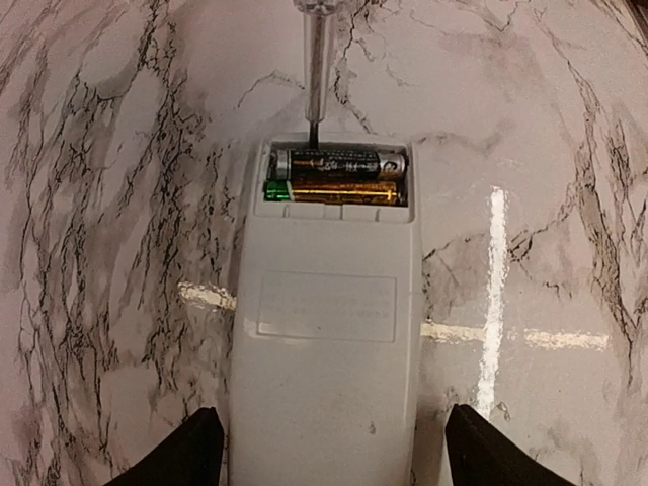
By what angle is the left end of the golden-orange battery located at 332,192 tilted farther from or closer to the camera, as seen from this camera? 0°
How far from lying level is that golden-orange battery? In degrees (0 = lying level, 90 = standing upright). 3°
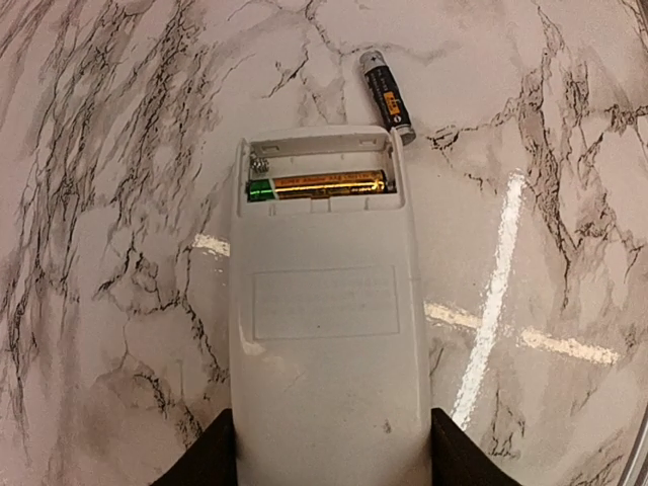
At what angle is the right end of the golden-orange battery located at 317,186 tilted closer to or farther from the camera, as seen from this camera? closer to the camera by 2°
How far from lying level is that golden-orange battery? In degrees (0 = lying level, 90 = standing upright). 4°
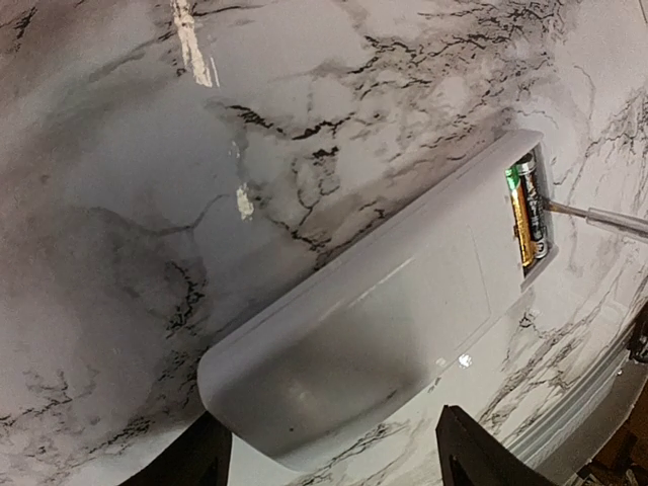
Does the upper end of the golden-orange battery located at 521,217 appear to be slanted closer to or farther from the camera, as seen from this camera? closer to the camera
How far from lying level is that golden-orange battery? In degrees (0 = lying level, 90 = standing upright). 1°
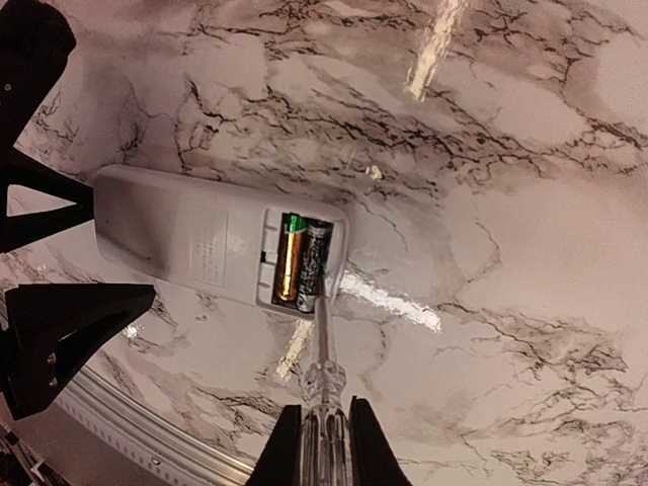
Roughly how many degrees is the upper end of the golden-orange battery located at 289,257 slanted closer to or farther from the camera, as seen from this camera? closer to the camera by 28°
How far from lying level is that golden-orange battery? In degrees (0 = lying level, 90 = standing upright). 3°
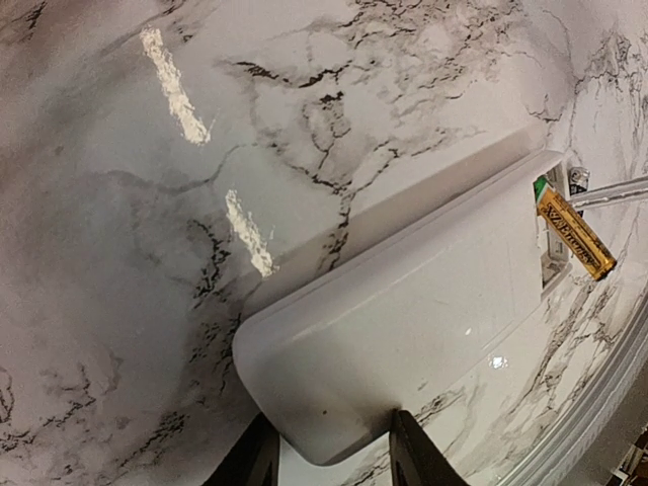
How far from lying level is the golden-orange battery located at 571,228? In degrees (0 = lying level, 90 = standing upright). 45°
